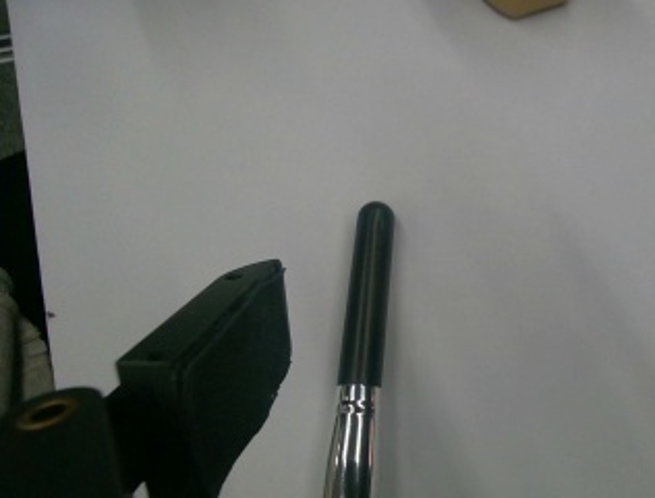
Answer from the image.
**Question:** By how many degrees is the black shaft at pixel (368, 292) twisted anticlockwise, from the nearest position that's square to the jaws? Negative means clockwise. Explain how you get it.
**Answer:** Ends: upper (376, 202); lower (359, 385)
Axis, lower to upper (right, down, forward): x=0.12, y=-0.91, z=0.40
Fingers: x=0.22, y=-0.29, z=0.93
Result: -2

